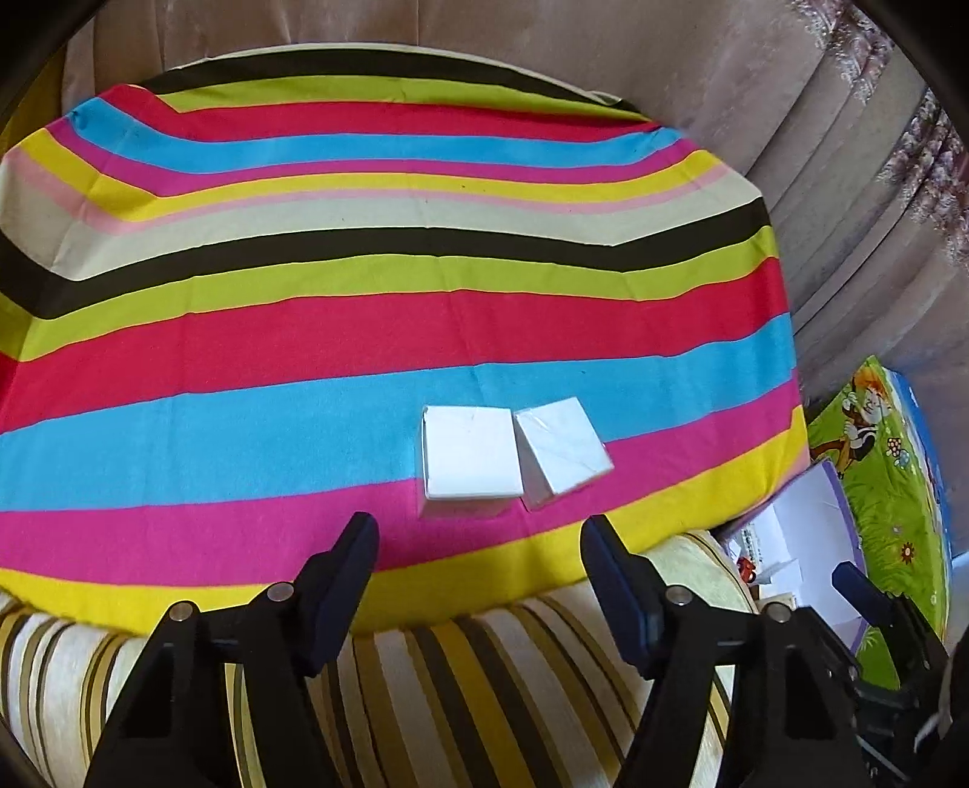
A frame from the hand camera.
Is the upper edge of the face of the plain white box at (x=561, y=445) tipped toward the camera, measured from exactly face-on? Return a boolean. false
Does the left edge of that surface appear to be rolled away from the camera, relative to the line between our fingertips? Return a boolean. false
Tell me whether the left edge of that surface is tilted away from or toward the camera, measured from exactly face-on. toward
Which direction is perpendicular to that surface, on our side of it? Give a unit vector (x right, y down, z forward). x=0.28, y=-0.50, z=-0.82
